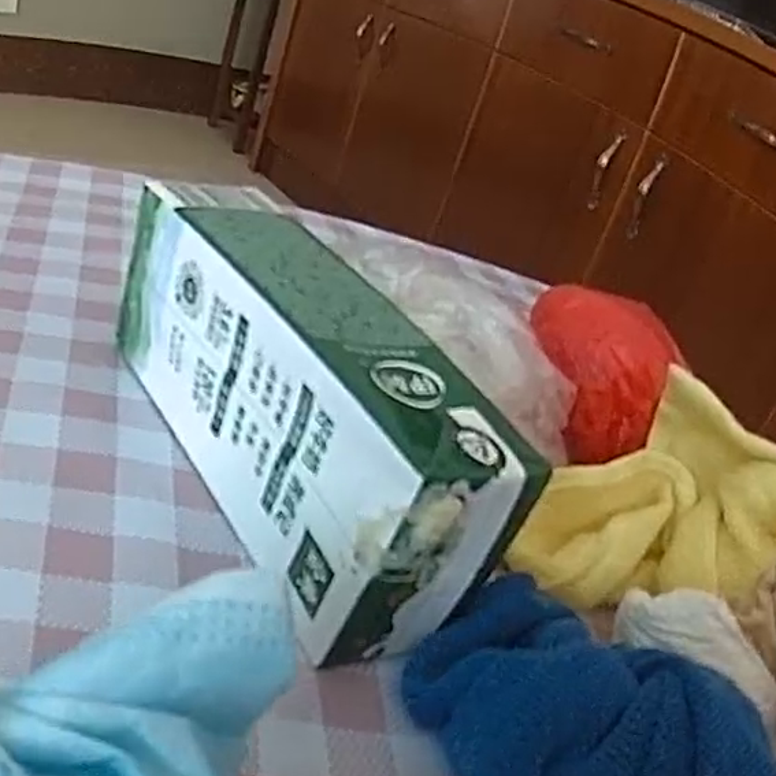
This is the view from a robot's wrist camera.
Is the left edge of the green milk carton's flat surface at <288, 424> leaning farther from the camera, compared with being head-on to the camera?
Yes.
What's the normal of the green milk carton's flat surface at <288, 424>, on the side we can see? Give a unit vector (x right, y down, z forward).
(-0.76, 0.00, -0.65)
